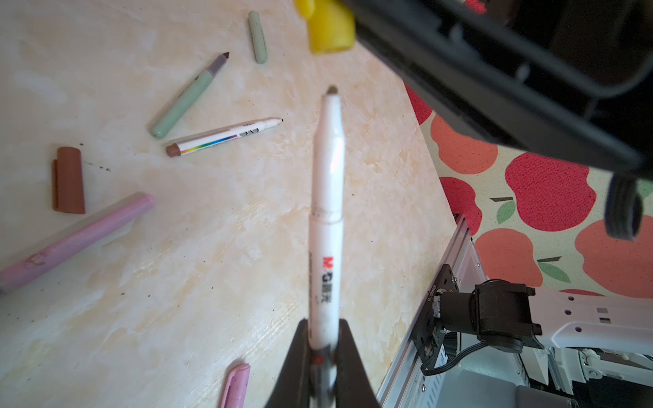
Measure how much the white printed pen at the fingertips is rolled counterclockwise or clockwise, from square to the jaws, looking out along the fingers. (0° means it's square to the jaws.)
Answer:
1 deg CW
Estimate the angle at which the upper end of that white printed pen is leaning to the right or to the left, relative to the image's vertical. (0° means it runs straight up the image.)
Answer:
2 deg right
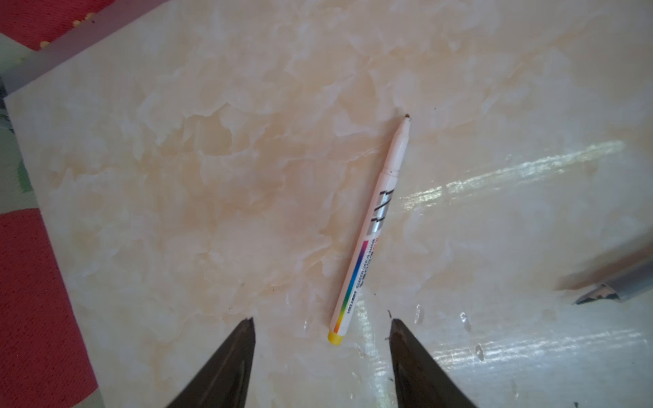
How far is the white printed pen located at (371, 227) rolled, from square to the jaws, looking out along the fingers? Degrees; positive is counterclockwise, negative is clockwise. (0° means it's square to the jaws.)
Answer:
-19
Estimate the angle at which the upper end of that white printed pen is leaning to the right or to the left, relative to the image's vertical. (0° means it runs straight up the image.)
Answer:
19 deg right
